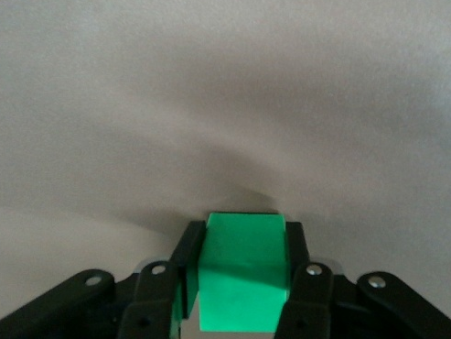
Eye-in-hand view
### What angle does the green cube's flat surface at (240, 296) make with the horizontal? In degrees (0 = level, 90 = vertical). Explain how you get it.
Normal (right, down, forward): (-0.09, 0.33, -0.94)
Up: (-0.10, 0.37, -0.92)
Result: 3 deg

